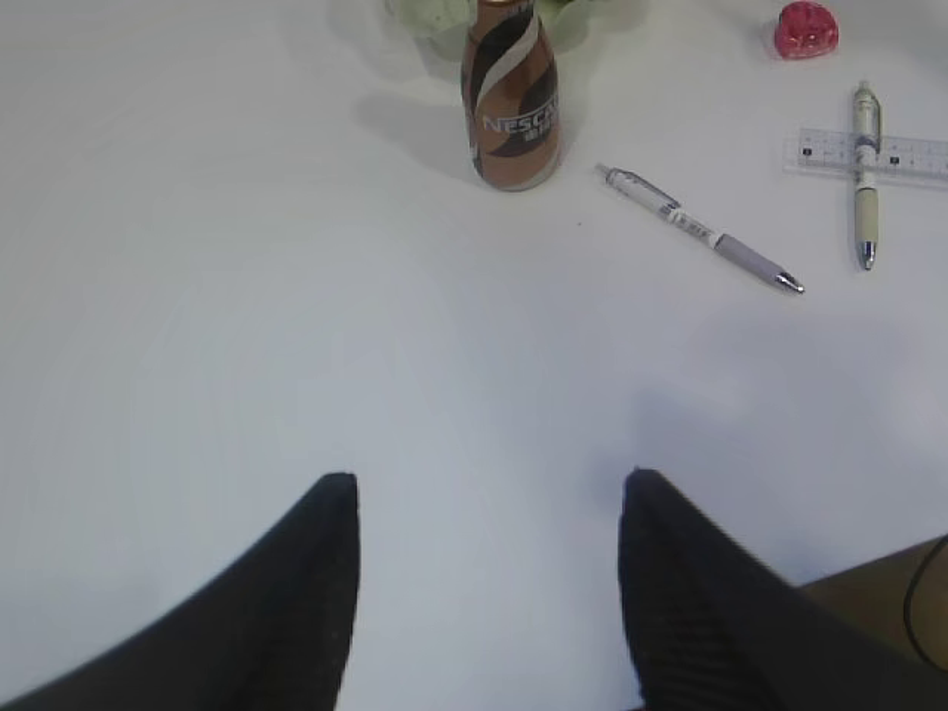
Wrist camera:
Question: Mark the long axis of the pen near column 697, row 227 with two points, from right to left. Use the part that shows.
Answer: column 802, row 294 and column 598, row 163

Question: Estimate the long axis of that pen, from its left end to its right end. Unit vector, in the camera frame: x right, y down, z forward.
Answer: [0.69, 0.60, -0.40]

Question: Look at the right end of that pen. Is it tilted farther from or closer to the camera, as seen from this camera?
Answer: closer to the camera

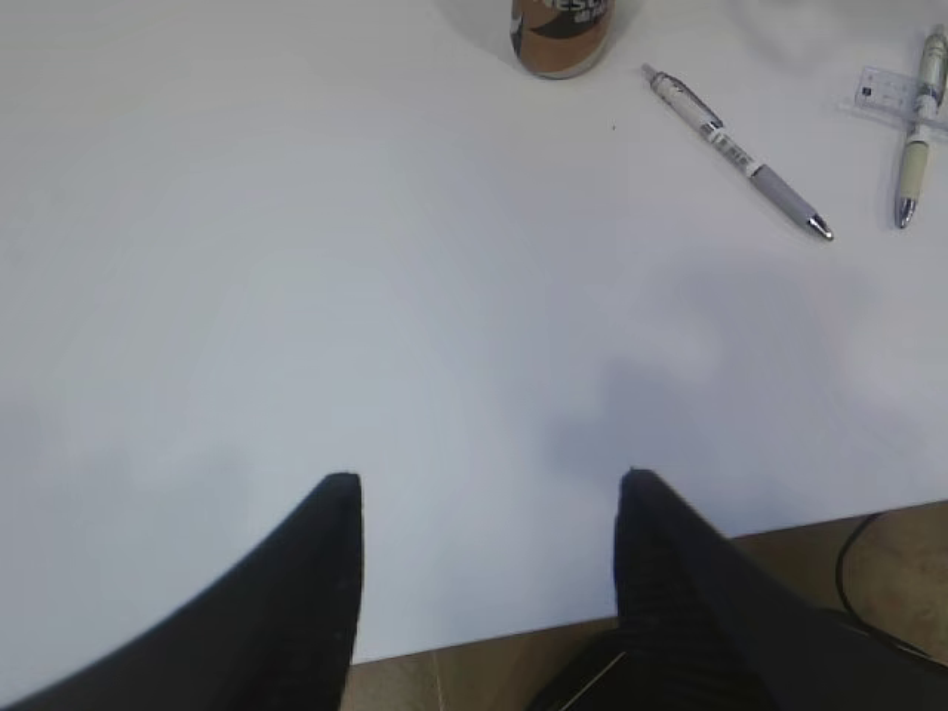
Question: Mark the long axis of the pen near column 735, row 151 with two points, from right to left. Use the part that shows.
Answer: column 829, row 240 and column 644, row 65

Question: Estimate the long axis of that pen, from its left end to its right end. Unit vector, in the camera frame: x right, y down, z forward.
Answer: [0.60, 0.75, -0.28]

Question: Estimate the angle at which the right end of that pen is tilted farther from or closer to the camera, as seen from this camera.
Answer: closer to the camera by 15 degrees

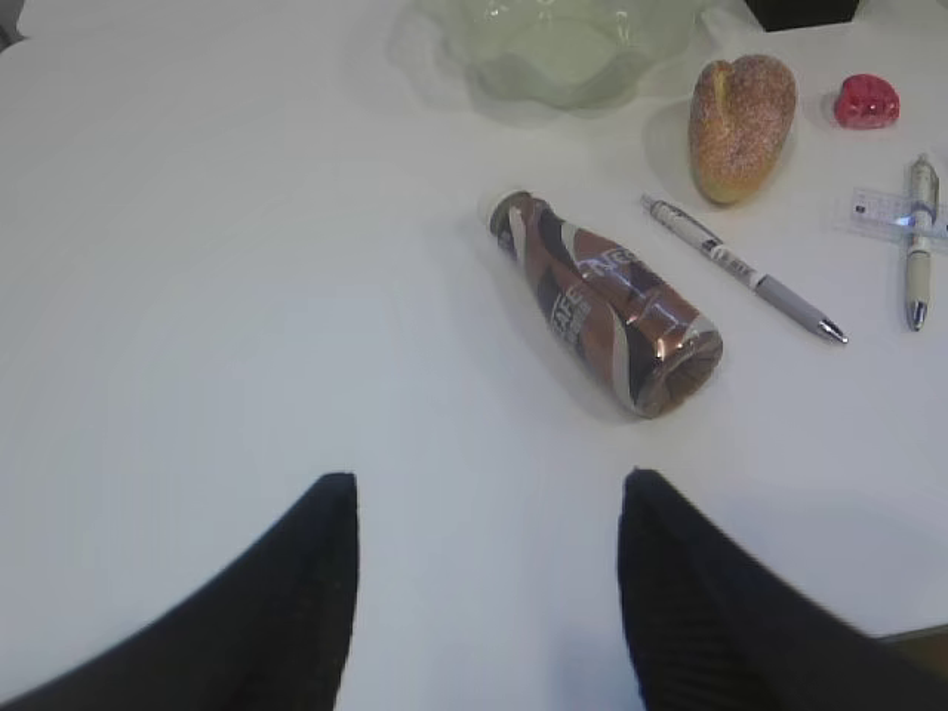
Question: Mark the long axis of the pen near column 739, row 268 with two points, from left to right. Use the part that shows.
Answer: column 642, row 197 and column 845, row 344

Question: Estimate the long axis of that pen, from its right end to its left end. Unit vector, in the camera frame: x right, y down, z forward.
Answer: [-0.60, -0.64, 0.49]

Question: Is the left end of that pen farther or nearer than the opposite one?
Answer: farther

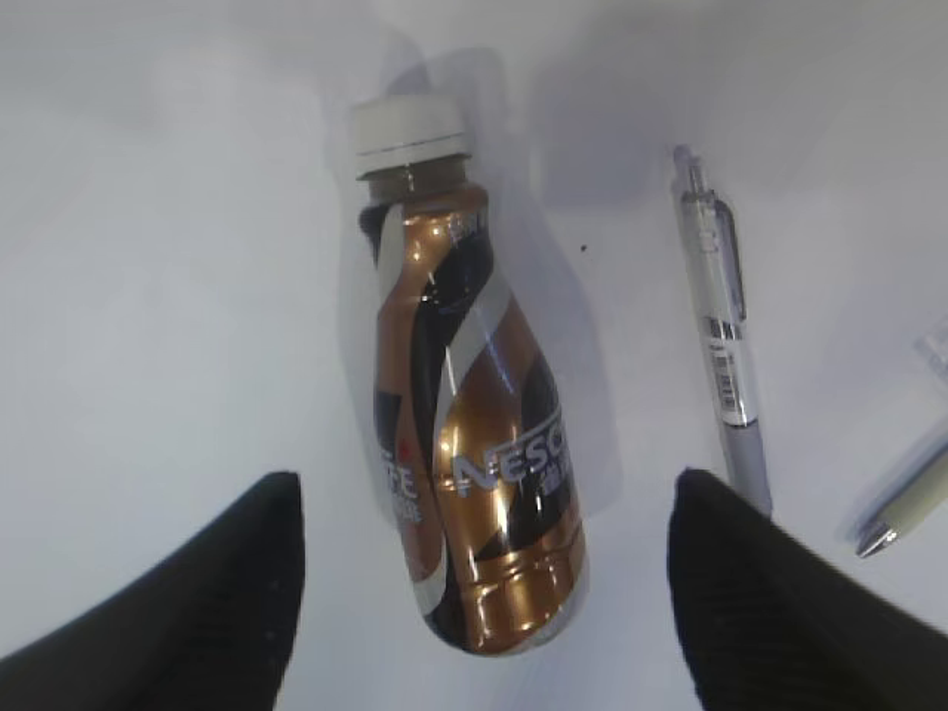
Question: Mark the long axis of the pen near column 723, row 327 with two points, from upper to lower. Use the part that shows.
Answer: column 693, row 143 and column 756, row 515

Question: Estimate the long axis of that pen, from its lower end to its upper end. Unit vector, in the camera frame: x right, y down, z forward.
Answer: [-0.25, -0.91, -0.31]

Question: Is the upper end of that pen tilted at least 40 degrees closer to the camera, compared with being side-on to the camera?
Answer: nope

